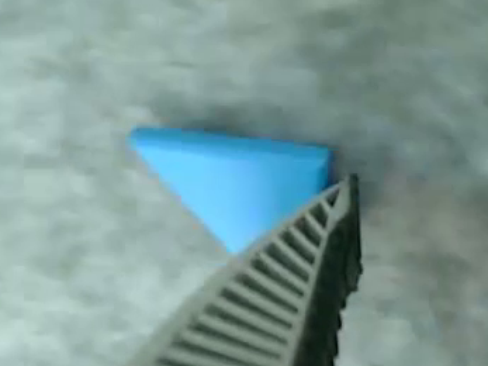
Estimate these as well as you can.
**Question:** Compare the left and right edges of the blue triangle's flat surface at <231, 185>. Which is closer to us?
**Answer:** The right edge.

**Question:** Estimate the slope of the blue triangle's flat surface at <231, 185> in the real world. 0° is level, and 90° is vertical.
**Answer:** 3°.

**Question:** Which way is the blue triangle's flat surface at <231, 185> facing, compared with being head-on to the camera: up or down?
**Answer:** Down.

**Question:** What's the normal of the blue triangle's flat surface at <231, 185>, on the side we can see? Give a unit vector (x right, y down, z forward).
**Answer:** x=-0.24, y=0.43, z=-0.87

